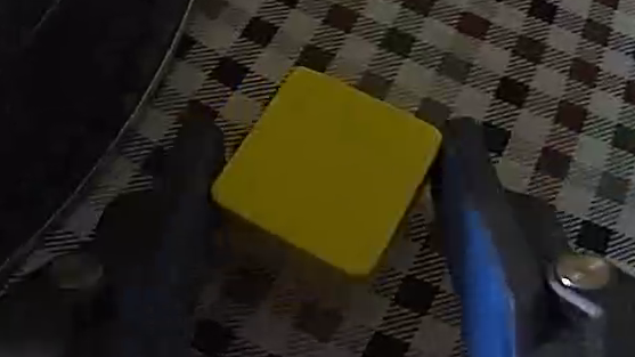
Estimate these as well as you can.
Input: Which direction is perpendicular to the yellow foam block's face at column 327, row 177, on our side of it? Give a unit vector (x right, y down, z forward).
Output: x=0.01, y=-0.33, z=-0.94
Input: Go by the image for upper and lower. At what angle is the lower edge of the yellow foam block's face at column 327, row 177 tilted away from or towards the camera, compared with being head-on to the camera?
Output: towards by 20 degrees
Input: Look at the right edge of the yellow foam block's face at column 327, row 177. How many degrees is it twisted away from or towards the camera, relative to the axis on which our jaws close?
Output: away by 1 degree
